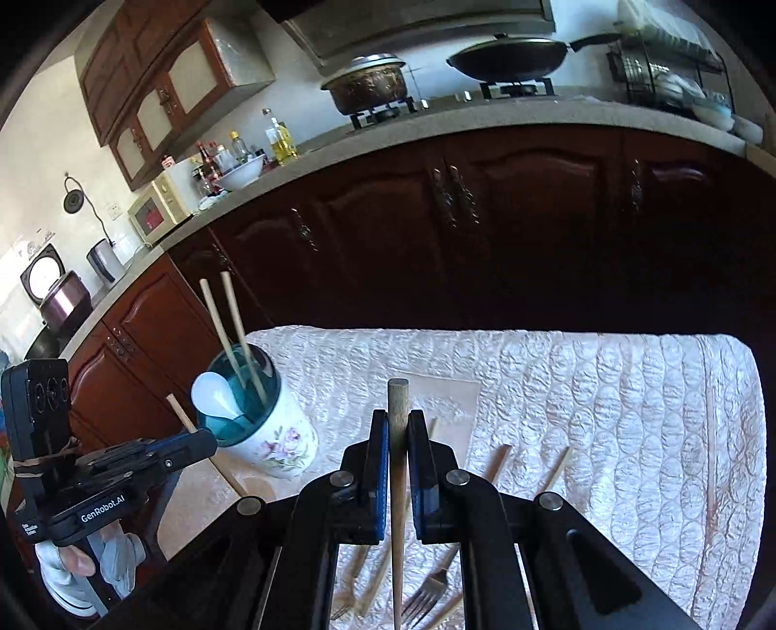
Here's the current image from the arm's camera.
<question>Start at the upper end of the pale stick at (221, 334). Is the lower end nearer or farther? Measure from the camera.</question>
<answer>Farther.</answer>
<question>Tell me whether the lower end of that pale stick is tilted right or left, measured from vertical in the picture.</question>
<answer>Right.</answer>
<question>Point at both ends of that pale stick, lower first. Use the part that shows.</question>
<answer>(245, 388) and (202, 278)</answer>
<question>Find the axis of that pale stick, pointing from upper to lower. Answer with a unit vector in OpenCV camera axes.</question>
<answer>(0.24, 0.93, 0.27)</answer>
